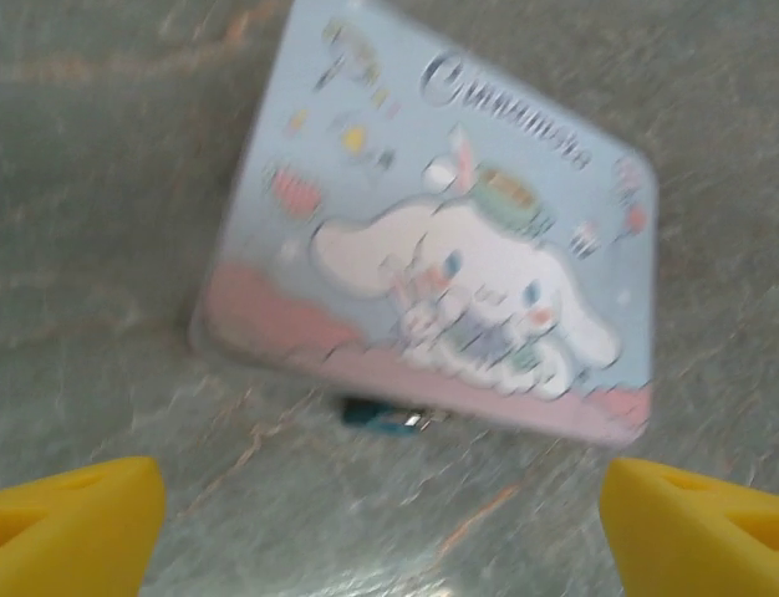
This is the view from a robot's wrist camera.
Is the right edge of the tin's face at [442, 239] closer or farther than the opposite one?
farther
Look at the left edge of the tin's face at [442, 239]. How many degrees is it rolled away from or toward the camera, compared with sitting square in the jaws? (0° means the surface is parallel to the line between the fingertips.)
28 degrees toward the camera
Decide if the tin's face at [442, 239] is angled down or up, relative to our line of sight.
up
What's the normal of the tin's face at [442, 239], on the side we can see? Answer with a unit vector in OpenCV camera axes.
x=0.46, y=-0.17, z=-0.87
